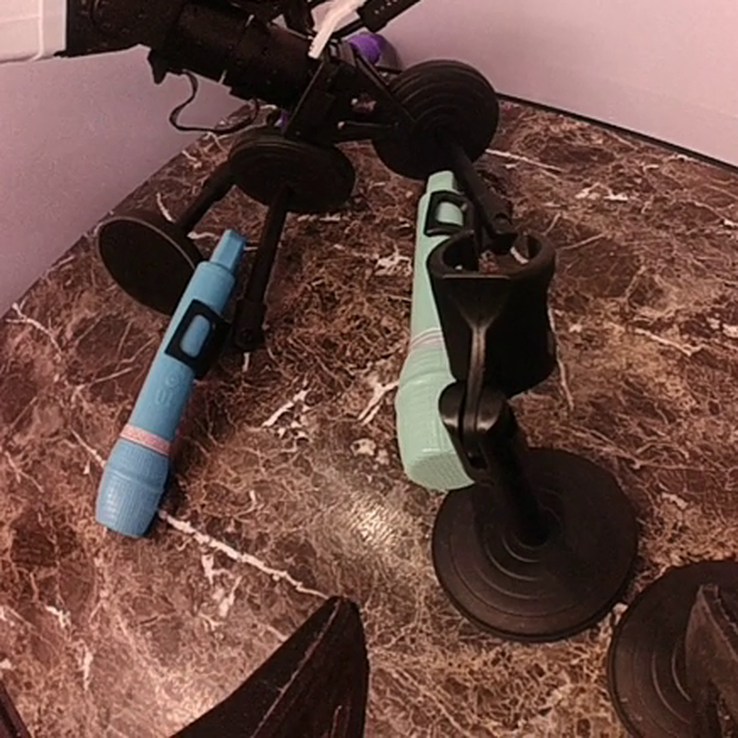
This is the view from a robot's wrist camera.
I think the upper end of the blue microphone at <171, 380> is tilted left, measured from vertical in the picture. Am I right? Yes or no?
No
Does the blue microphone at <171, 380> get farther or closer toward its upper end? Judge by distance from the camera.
Farther
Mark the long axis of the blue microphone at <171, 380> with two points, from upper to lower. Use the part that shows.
<238, 235> and <118, 533>
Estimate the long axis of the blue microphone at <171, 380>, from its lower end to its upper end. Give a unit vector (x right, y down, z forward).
(0.30, -0.90, 0.32)
